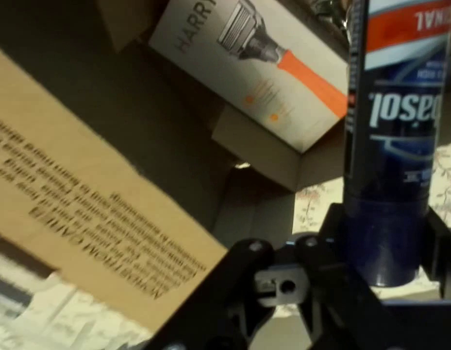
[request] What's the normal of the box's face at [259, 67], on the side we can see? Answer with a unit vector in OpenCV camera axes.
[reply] x=-0.26, y=0.66, z=-0.71
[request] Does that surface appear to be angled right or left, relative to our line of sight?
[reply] left
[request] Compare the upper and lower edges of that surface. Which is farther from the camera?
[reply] lower
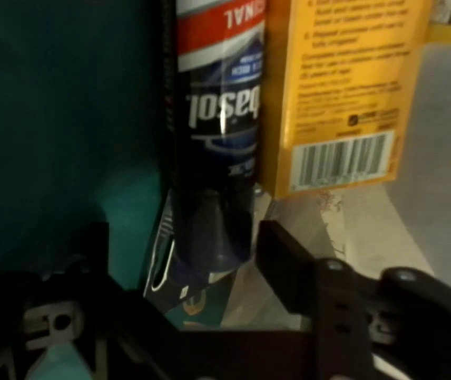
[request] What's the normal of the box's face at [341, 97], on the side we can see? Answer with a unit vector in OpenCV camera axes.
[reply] x=0.35, y=0.39, z=-0.85
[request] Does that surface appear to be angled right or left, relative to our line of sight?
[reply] right
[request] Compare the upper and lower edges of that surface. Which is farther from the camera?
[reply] lower
